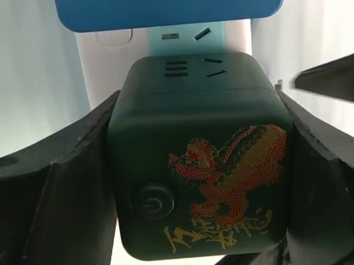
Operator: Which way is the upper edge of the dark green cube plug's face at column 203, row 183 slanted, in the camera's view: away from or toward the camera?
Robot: toward
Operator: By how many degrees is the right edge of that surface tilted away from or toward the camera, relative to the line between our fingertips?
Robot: away by 3°
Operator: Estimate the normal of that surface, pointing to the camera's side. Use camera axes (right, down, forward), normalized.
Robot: x=-0.02, y=0.48, z=-0.88
